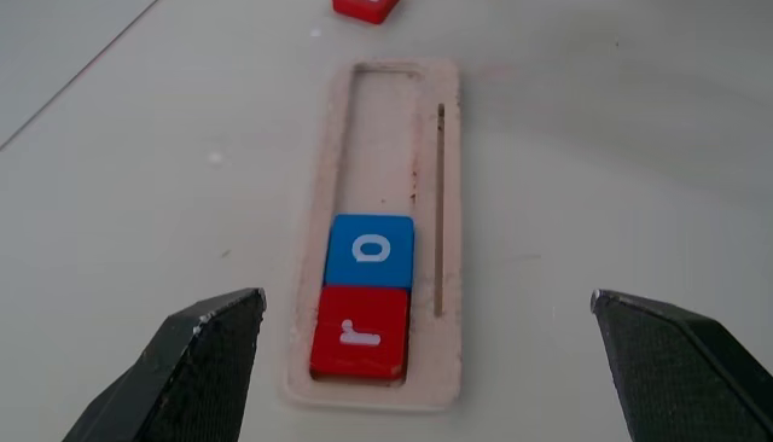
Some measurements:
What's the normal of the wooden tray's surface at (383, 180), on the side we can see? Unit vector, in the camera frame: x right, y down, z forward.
[-0.03, -0.57, -0.82]
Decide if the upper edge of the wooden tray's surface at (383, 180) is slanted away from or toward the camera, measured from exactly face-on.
away
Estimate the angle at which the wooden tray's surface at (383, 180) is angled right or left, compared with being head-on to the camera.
3 deg left
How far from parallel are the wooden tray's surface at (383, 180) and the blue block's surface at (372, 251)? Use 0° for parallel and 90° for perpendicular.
2 deg
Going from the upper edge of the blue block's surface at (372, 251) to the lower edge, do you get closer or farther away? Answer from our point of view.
closer
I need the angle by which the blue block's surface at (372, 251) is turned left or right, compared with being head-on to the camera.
4 deg left
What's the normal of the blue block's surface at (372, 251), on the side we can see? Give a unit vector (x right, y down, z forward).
[-0.04, -0.60, -0.80]
